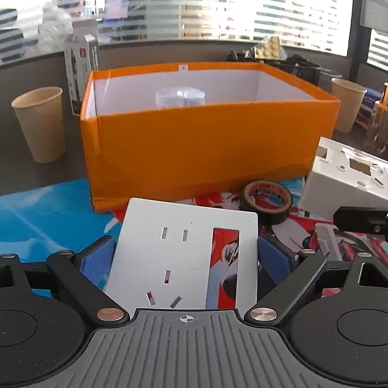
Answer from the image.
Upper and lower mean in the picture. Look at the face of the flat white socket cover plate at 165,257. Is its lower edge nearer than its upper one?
Yes.

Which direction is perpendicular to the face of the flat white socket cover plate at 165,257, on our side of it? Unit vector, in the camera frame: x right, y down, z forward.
(-0.02, -0.68, -0.73)

